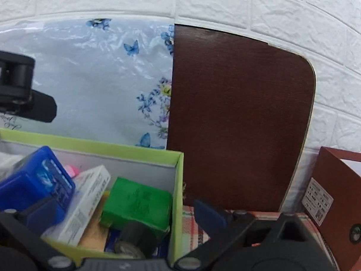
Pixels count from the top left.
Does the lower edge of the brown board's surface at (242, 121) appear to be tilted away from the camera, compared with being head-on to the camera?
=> yes
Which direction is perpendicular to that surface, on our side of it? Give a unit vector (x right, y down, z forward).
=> [0.06, 0.30, -0.95]
